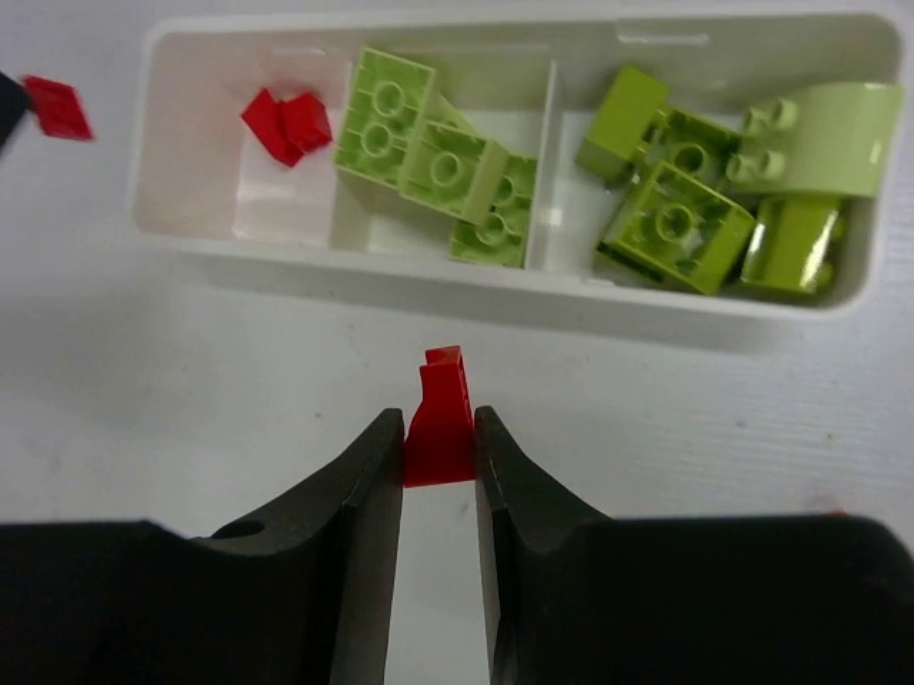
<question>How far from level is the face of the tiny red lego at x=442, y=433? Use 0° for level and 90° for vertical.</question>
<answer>11 degrees</answer>
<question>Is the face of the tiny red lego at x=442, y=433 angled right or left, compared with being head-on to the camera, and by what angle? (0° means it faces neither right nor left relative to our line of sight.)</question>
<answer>8 degrees left</answer>
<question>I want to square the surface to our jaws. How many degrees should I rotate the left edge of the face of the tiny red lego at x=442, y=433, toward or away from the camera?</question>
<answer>turn it 6 degrees toward the camera</answer>
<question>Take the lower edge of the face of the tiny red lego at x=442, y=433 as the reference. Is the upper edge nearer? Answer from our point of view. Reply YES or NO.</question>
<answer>YES</answer>
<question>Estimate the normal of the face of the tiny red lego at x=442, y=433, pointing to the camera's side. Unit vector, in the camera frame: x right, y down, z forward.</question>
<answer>(-0.11, 0.08, -0.99)</answer>
